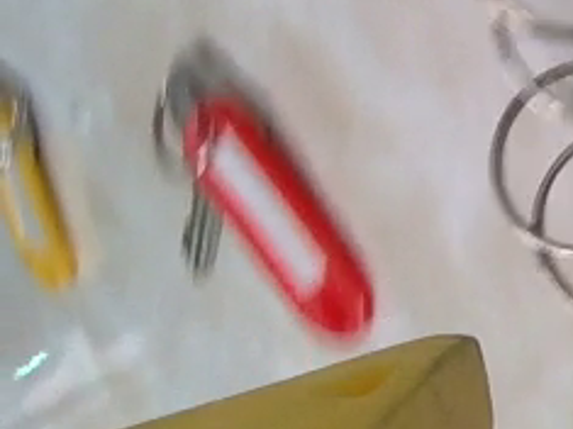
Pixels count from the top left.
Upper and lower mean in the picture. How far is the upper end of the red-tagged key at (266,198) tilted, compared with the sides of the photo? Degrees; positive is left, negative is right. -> 35
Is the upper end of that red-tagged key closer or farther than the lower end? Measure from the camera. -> Farther
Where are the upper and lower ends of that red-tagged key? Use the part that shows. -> (170,60) and (359,332)
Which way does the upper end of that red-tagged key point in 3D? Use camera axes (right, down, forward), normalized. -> [-0.53, -0.81, 0.24]
